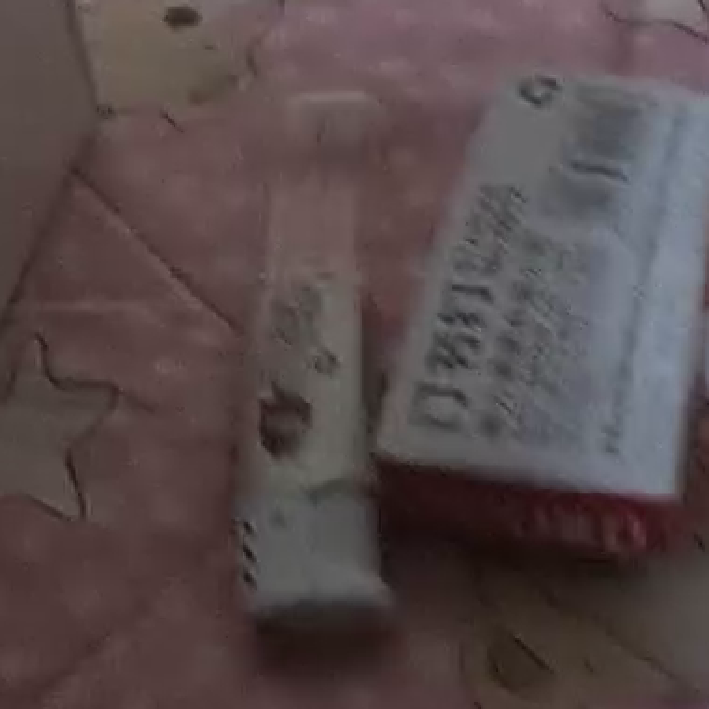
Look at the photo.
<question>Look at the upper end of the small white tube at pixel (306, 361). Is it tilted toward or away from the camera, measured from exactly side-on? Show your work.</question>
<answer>Ends: upper (333, 92); lower (311, 631)
Axis, lower to upper (right, down, forward): x=-0.01, y=-0.77, z=0.64
Result: away from the camera</answer>
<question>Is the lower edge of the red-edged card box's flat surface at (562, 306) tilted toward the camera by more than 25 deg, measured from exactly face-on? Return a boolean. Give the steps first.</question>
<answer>Normal (right, down, forward): x=-0.16, y=-0.57, z=-0.81
Result: true</answer>
